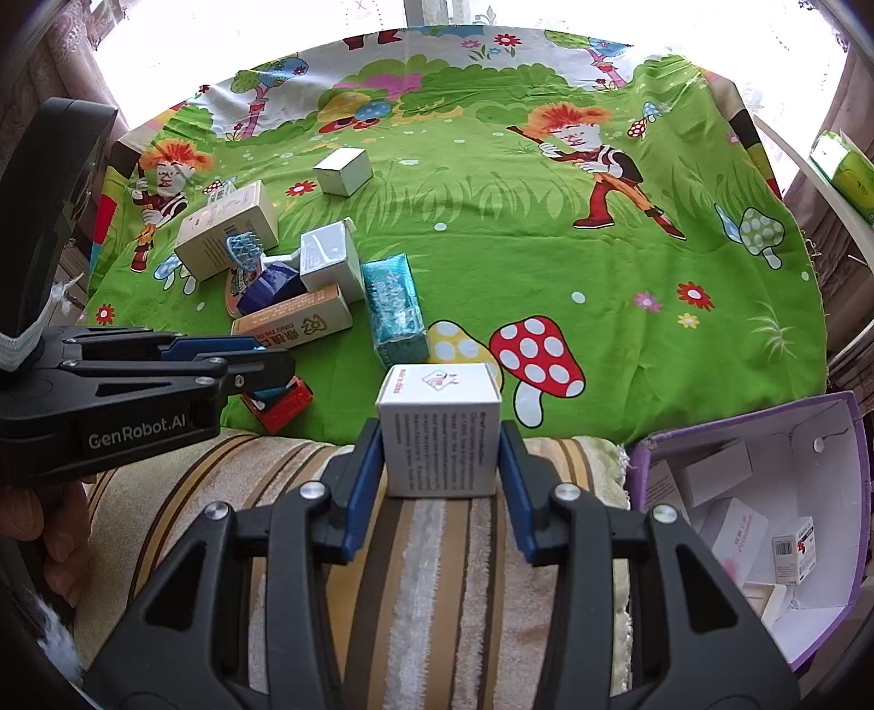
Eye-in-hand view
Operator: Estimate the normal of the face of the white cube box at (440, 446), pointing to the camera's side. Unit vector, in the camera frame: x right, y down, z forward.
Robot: (-0.03, 0.23, -0.97)
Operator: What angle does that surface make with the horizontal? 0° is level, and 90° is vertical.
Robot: 42 degrees.
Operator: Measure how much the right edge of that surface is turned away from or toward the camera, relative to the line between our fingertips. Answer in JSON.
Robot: {"direction": "toward", "degrees": 1}
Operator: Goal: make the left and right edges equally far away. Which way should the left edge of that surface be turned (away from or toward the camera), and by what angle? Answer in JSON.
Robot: {"turn": "toward", "degrees": 1}
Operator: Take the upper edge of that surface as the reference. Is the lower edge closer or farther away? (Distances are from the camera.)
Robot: Farther away.
